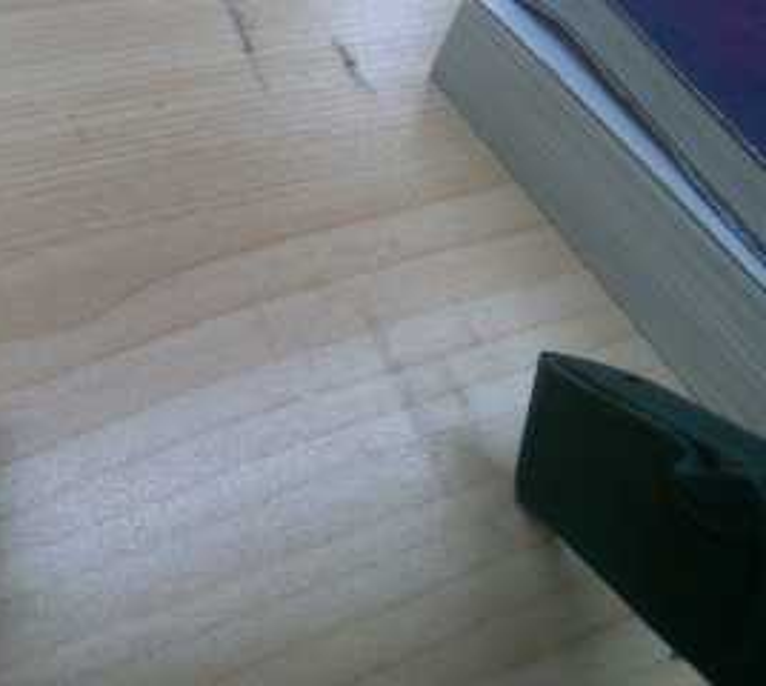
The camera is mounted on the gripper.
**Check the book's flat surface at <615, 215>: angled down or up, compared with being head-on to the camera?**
Down.

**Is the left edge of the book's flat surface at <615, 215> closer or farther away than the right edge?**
Farther away.

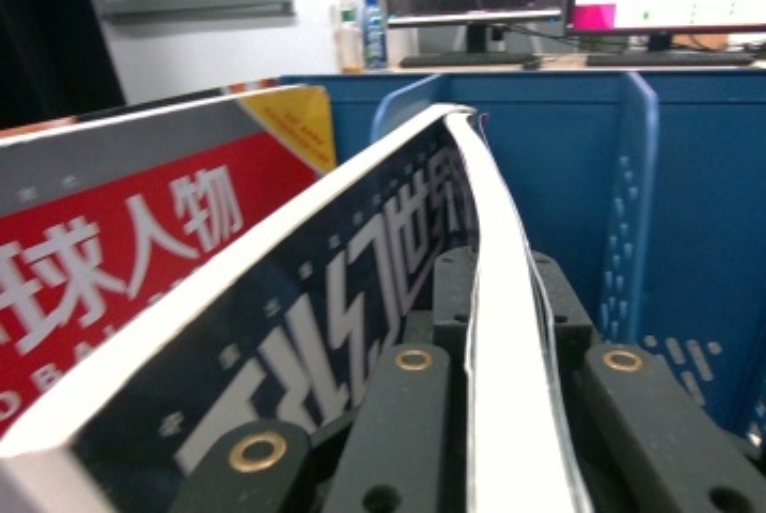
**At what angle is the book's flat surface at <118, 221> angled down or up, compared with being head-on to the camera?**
6 degrees up.

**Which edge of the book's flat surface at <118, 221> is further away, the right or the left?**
The right edge.

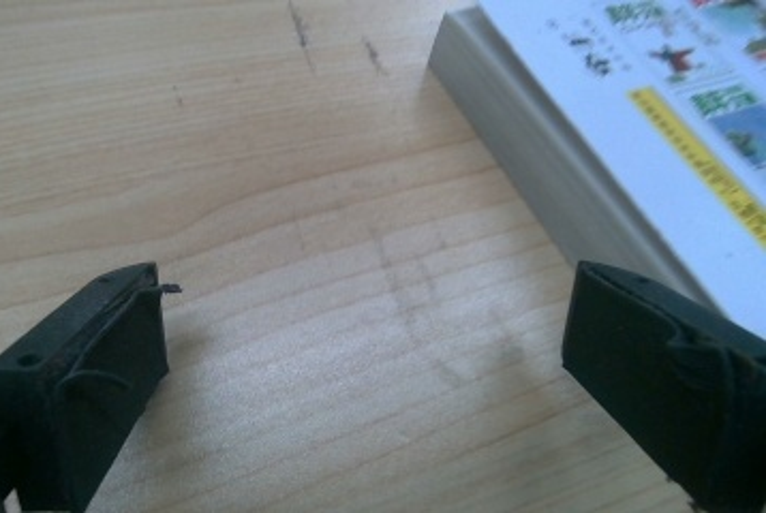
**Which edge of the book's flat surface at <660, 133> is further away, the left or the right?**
The right edge.

